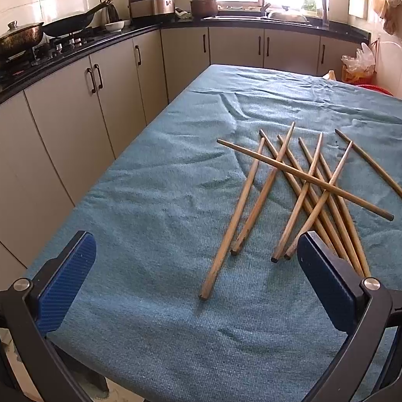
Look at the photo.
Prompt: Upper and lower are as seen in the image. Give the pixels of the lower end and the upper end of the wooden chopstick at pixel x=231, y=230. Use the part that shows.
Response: x=201, y=299 and x=257, y=159

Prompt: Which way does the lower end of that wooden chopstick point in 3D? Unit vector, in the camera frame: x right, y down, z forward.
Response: (-0.38, 0.68, -0.62)

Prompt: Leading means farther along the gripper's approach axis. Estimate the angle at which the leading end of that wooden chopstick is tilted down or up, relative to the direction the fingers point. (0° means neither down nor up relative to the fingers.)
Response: 24° up

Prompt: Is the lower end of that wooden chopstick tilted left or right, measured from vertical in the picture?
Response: Left

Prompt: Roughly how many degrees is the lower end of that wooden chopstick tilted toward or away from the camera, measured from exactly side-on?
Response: 39° toward

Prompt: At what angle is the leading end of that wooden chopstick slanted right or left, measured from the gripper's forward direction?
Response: 25° right

